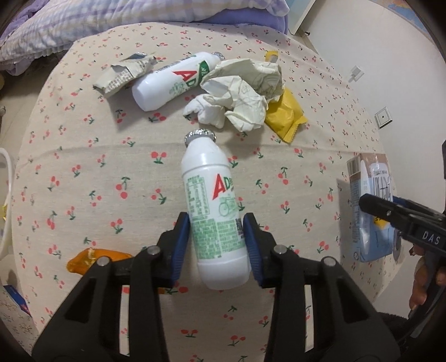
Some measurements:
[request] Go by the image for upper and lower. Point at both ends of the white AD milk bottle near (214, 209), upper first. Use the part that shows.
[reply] (200, 128) and (228, 289)
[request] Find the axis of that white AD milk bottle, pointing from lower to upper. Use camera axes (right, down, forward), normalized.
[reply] [-0.18, -0.95, 0.27]
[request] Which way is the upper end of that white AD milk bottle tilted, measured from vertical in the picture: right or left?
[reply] Left
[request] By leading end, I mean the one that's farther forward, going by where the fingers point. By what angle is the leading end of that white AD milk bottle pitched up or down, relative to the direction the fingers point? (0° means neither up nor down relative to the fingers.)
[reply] Up by 56°
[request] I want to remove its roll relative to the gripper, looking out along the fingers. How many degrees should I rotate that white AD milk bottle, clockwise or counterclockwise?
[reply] Turn it clockwise by 12°
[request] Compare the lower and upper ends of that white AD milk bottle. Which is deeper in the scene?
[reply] Upper
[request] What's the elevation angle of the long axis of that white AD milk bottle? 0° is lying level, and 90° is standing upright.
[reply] 0°
